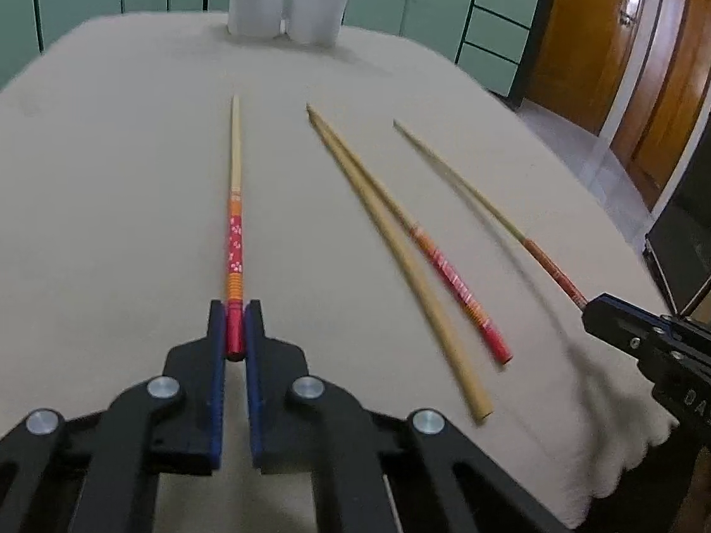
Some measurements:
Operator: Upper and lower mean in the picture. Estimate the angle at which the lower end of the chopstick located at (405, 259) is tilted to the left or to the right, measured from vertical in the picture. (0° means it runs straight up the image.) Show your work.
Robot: Ends: lower (485, 421); upper (306, 106)
Result: right by 30°
